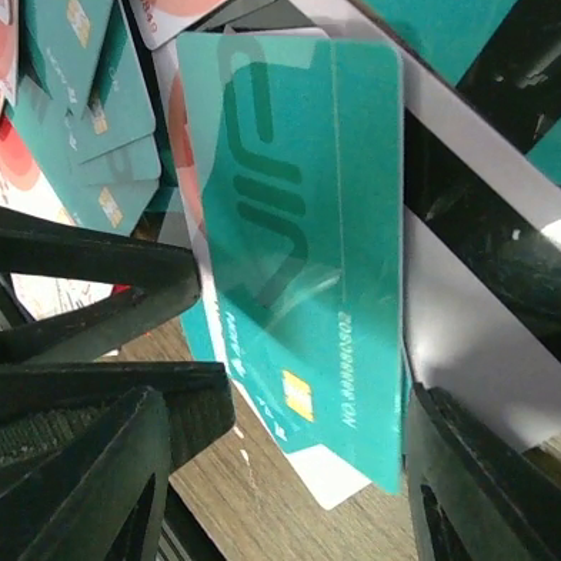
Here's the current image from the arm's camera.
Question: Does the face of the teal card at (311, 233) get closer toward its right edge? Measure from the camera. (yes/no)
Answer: Yes

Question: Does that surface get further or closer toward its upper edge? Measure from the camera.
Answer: Closer

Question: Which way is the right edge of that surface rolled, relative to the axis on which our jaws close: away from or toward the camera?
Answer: Toward

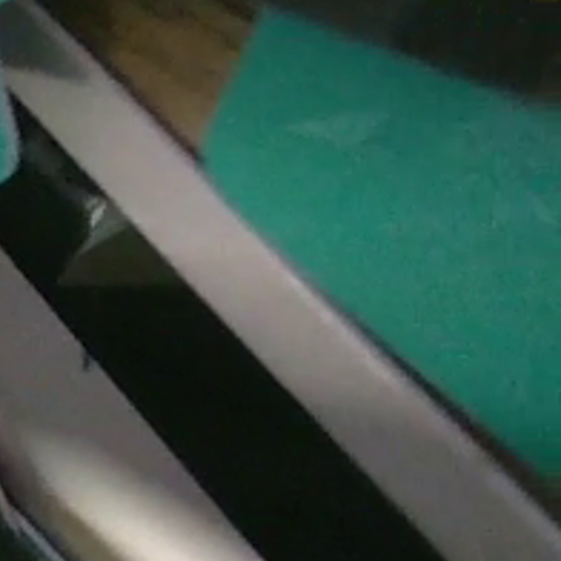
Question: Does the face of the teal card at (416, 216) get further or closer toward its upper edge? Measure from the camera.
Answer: Closer

